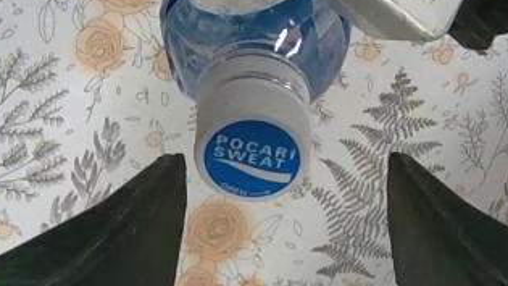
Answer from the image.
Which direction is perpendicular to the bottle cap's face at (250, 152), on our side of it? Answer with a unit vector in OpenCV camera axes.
(-0.01, 0.54, -0.84)
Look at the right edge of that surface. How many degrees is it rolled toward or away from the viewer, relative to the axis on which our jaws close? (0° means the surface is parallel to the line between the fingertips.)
away by 3°
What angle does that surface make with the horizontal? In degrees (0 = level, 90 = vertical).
22°
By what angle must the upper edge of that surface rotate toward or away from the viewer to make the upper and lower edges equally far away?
turn it away from the viewer by 34°
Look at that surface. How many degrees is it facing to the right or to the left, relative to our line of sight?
left by 1°
